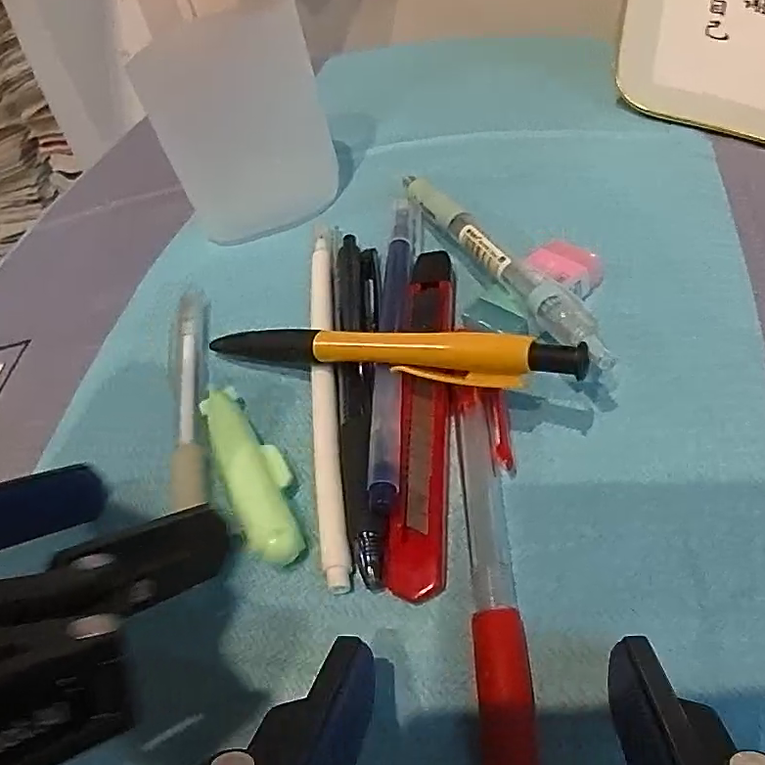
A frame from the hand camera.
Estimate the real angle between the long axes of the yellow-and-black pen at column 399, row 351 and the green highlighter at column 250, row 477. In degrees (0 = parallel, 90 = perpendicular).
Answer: 41°
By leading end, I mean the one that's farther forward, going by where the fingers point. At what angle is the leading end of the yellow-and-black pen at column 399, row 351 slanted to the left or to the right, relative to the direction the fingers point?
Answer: 68° left
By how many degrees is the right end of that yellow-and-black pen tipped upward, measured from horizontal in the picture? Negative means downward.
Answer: -4
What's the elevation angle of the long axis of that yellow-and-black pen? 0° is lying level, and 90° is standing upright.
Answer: 6°
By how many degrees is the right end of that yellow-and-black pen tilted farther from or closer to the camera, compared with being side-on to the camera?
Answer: 34° closer
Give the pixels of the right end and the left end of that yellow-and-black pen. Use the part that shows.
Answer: column 589, row 369 and column 209, row 343
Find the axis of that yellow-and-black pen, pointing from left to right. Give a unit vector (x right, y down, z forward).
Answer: x=0.85, y=0.08, z=-0.52
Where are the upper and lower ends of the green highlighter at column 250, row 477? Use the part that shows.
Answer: column 214, row 389 and column 290, row 563
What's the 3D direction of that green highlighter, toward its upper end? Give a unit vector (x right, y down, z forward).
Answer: x=-0.44, y=-0.63, z=0.64
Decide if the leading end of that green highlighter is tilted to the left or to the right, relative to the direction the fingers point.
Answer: left
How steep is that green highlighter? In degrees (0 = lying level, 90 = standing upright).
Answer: 3°
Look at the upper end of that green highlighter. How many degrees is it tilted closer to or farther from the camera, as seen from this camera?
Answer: 40° farther
